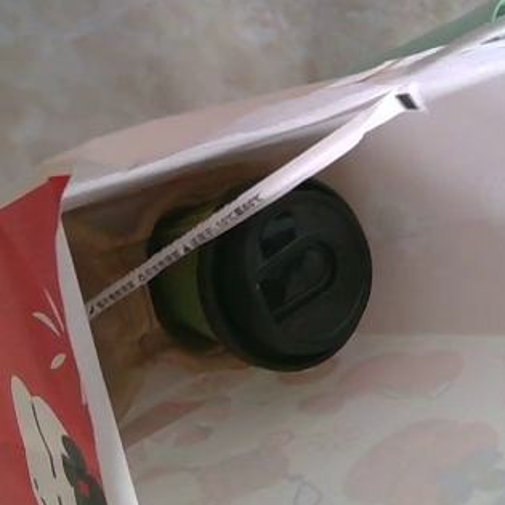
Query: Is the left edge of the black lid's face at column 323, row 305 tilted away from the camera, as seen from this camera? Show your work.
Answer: Normal (right, down, forward): x=0.52, y=-0.03, z=-0.85
Result: no
